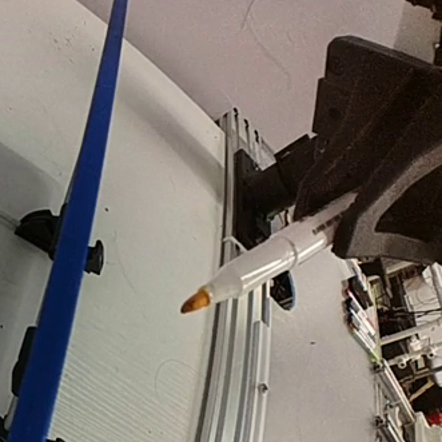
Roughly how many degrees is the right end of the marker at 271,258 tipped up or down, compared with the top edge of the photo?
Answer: Up by 32 deg.
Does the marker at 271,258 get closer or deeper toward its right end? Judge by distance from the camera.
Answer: Deeper.
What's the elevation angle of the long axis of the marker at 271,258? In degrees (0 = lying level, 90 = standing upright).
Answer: 27 deg.
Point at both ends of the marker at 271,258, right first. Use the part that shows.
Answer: 359,200 and 182,312
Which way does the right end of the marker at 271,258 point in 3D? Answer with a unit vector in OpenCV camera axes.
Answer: (0.71, -0.37, 0.60)
